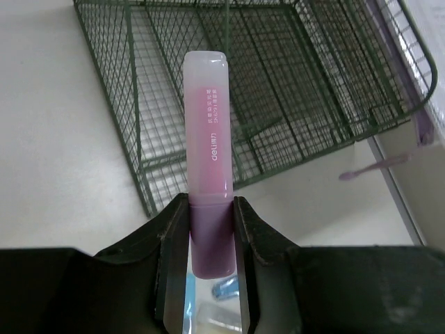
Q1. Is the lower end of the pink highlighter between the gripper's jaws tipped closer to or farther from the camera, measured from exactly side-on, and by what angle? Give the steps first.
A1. Ends: lower column 214, row 278; upper column 206, row 50
Axis, upper to lower (right, down, forward): [0.04, 1.00, -0.03]
Result: 3 deg closer

